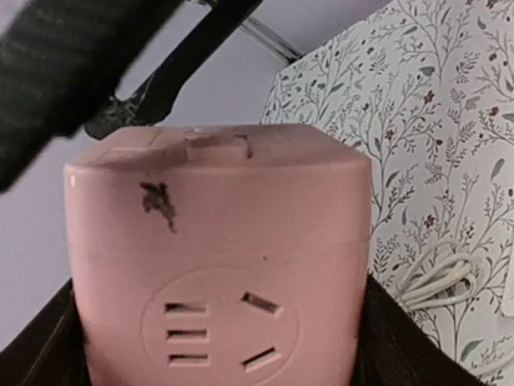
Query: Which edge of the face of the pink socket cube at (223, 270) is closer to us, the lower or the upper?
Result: upper
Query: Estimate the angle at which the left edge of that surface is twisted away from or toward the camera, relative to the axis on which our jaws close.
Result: 2° toward
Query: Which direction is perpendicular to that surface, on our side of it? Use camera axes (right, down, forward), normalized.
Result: (0.11, 0.24, -0.96)
